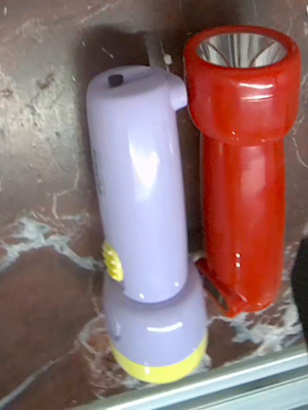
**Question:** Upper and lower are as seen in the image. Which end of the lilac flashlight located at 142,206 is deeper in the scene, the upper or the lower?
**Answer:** lower

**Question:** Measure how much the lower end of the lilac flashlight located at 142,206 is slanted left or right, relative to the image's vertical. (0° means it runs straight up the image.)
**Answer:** 6 degrees right

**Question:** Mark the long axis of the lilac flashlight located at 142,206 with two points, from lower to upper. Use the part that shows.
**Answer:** 159,383 and 128,66

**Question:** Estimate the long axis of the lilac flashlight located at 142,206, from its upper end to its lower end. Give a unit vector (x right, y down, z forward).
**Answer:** [0.06, 0.83, 0.56]

